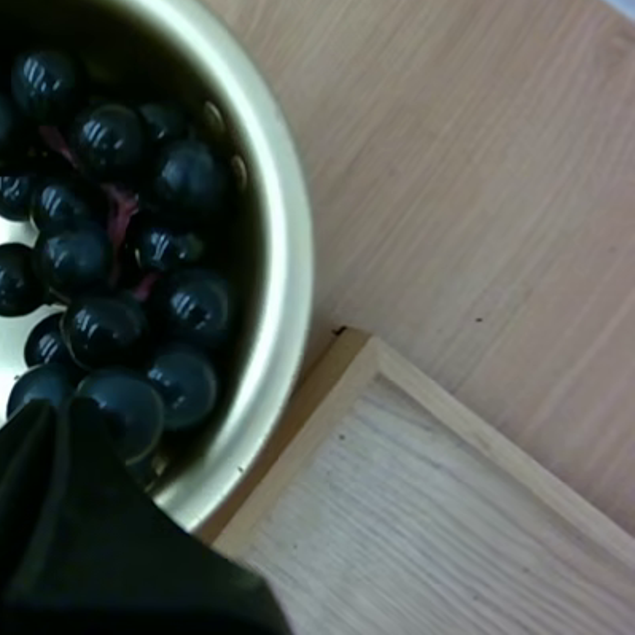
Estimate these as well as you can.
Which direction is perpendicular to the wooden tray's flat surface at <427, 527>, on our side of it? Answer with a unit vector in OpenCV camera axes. [0.27, 0.06, -0.96]
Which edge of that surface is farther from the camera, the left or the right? right
